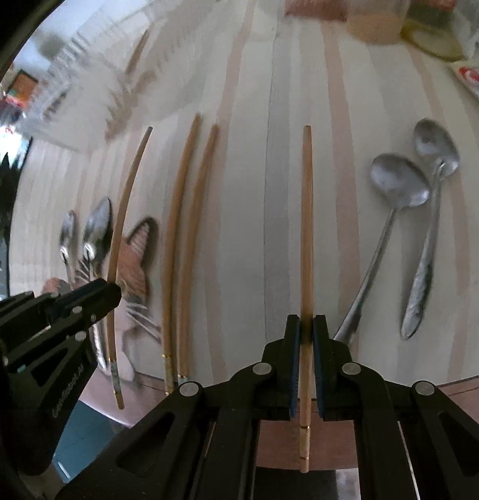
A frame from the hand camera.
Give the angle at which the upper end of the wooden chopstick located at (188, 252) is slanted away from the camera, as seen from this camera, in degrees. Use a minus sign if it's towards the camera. 0
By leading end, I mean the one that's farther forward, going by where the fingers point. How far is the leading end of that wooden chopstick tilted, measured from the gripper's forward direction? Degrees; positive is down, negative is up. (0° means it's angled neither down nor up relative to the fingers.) -73
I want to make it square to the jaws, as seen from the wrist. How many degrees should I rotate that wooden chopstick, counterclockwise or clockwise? turn it counterclockwise by 7 degrees
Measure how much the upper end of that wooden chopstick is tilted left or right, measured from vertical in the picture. right by 7 degrees
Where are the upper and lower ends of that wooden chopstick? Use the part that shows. (217, 124) and (183, 383)
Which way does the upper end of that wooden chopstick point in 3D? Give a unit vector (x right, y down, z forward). (0.14, -0.99, 0.04)
